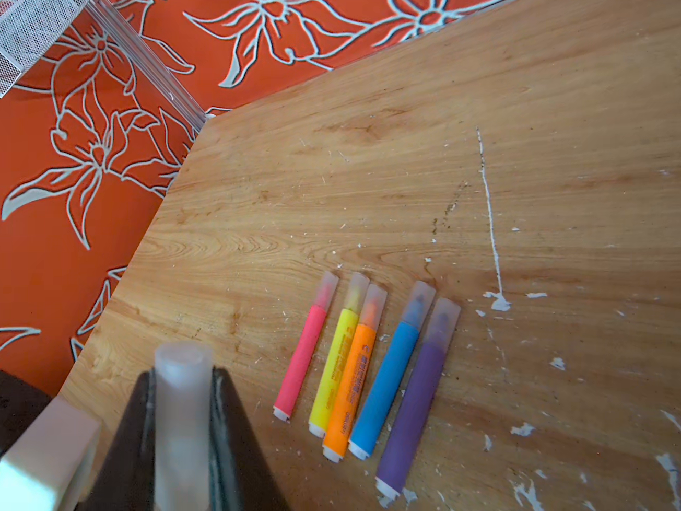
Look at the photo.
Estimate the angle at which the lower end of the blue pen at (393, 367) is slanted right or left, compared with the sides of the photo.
Left by 22°.
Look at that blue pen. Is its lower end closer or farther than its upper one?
Closer.
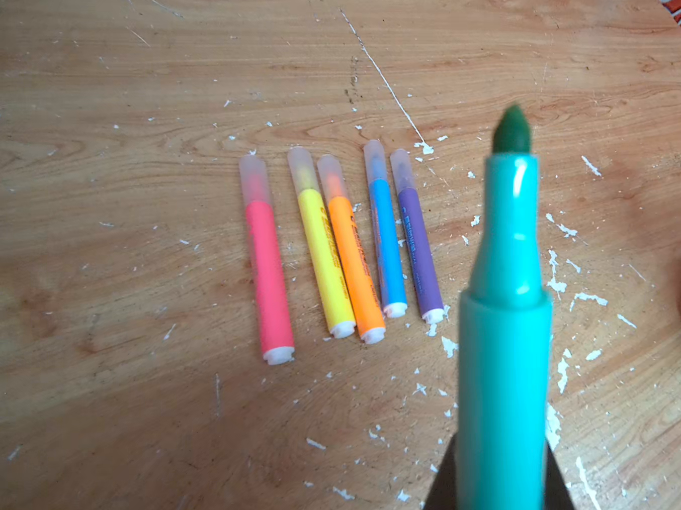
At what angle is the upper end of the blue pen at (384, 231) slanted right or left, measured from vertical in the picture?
Left by 8°.
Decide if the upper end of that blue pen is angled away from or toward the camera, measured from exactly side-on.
Away.
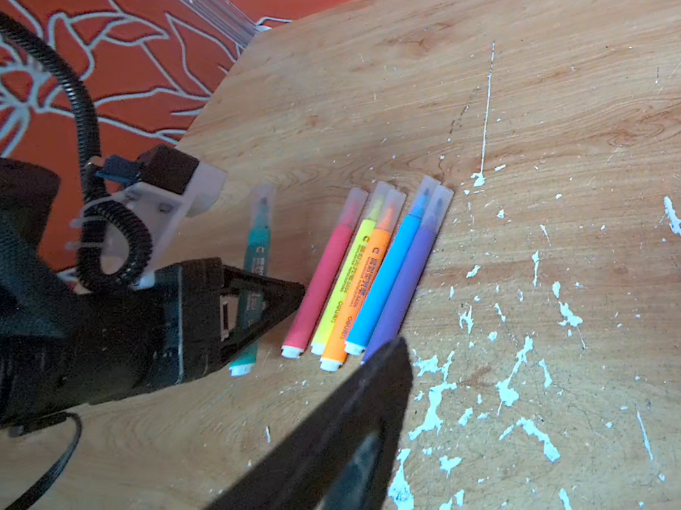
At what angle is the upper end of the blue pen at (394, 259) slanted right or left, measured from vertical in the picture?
Right by 25°.
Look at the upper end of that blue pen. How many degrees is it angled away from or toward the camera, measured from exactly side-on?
Away by 10°.
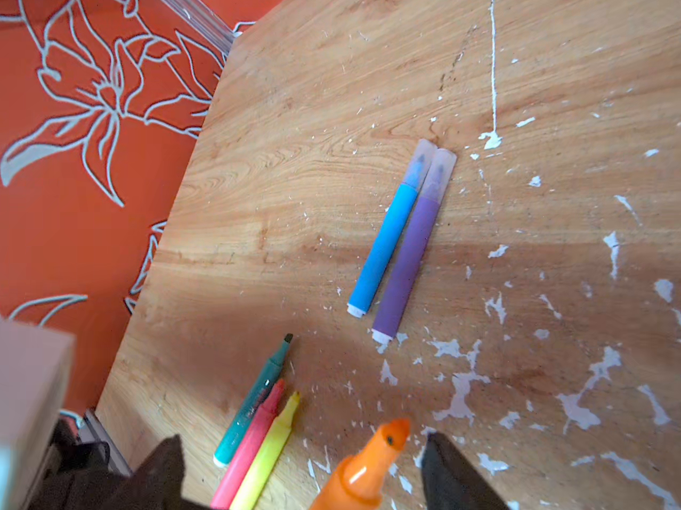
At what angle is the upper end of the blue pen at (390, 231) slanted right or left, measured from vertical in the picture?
Right by 23°.
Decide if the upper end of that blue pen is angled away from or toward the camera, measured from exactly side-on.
Away.
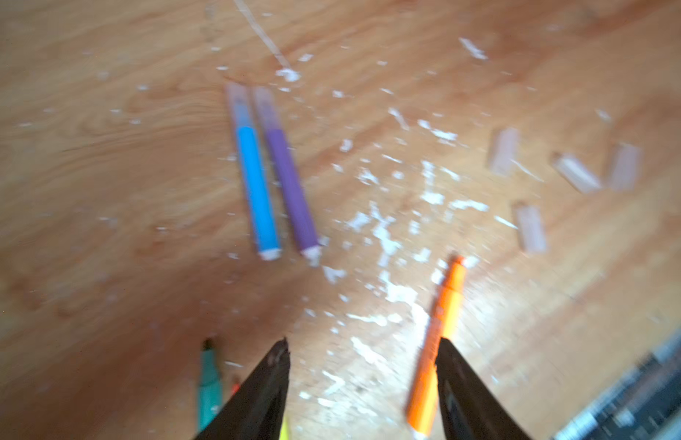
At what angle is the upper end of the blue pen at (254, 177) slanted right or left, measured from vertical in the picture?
Left by 12°.
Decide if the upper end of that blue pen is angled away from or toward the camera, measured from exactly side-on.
Away.
